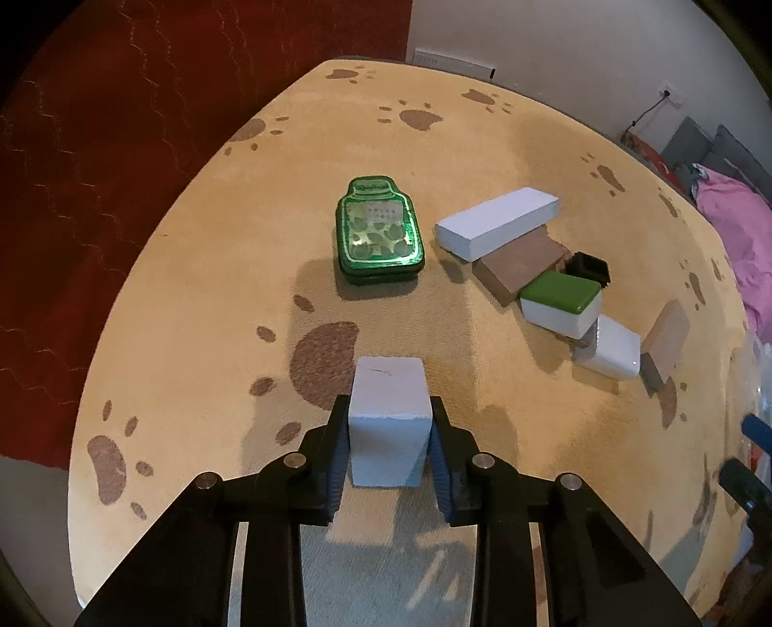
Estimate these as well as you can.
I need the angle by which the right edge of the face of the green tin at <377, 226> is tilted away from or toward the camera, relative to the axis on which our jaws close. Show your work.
Normal (right, down, forward): [0.06, -0.36, -0.93]
Line between the fingertips: [1.00, 0.01, 0.01]
Result: 3 degrees away
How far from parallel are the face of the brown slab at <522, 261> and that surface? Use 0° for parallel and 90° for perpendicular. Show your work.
Normal (right, down, forward): [0.07, -0.41, -0.91]
Other normal: [0.06, -0.36, -0.93]
Result: 3 degrees
